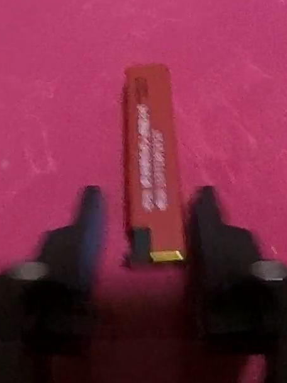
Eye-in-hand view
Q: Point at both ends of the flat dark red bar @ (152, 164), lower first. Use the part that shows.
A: (157, 264) and (147, 64)
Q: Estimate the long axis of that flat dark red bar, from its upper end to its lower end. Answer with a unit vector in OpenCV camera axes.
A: [0.03, 0.91, -0.40]
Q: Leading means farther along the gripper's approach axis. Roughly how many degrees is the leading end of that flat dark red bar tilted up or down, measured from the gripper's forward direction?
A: 37° up
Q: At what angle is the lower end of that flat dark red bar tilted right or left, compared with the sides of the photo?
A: 3° right
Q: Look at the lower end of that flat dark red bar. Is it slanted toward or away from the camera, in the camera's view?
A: Toward
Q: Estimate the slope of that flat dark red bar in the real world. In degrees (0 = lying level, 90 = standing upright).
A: 1°
